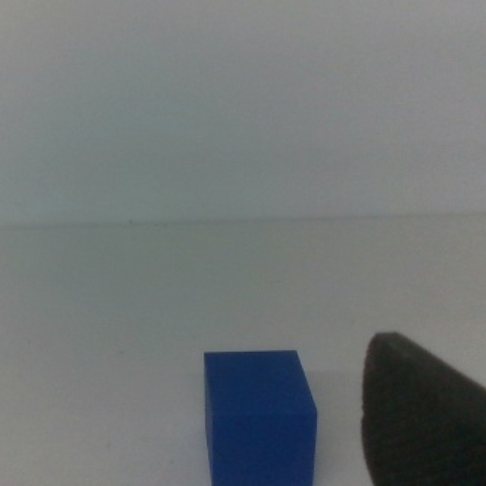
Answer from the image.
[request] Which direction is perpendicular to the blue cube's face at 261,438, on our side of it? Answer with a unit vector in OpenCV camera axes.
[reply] x=0.10, y=0.50, z=-0.86
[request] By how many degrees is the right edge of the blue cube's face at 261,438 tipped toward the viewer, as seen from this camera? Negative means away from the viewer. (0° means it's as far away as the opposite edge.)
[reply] -9
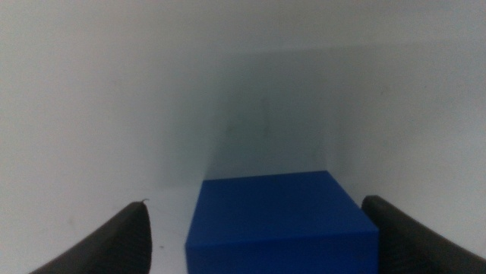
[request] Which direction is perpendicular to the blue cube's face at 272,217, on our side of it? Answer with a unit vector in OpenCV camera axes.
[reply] x=-0.05, y=-0.97, z=-0.24
